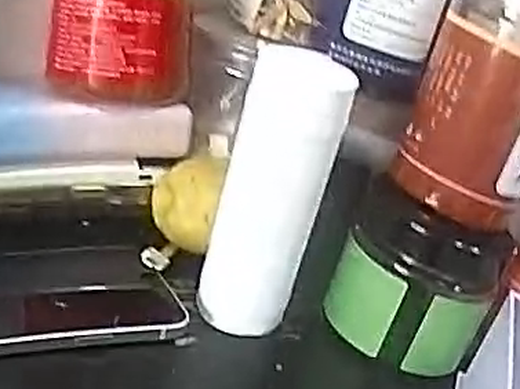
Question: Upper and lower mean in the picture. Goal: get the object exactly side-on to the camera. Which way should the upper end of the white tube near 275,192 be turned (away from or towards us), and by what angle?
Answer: Turn it away from us by 25°

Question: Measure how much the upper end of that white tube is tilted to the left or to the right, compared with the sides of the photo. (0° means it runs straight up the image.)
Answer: To the right by 16°

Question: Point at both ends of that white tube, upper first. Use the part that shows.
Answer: 316,52 and 233,334

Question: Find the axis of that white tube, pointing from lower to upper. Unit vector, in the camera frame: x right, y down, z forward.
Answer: (0.25, -0.87, -0.41)

